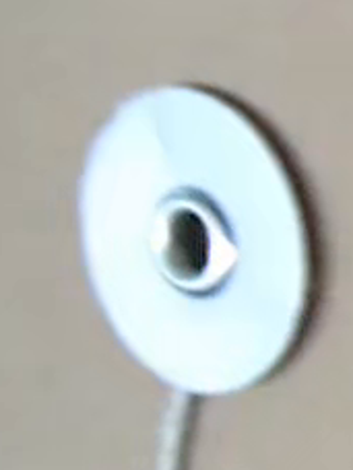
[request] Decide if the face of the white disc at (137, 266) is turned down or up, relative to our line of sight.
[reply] down
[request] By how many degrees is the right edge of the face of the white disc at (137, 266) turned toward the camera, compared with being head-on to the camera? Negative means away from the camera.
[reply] 55
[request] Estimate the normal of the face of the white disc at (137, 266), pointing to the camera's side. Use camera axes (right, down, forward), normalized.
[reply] [-0.80, 0.19, -0.57]
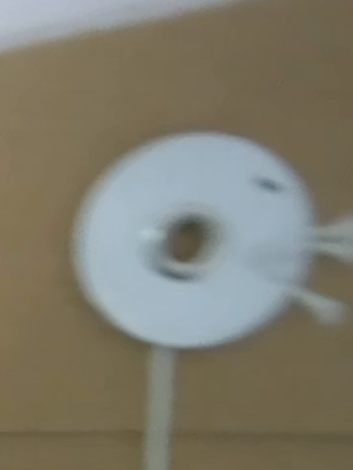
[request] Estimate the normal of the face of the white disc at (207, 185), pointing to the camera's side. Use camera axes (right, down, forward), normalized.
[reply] [0.16, 0.01, -0.99]
